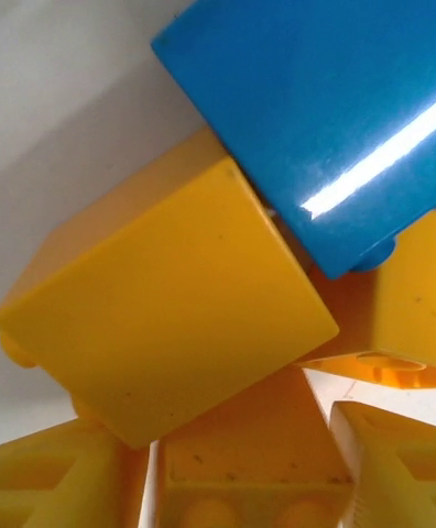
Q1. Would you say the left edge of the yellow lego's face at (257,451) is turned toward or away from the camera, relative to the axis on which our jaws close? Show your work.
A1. Normal (right, down, forward): (0.16, -0.82, -0.55)
Line between the fingertips: (1.00, -0.02, -0.04)
Result: Toward

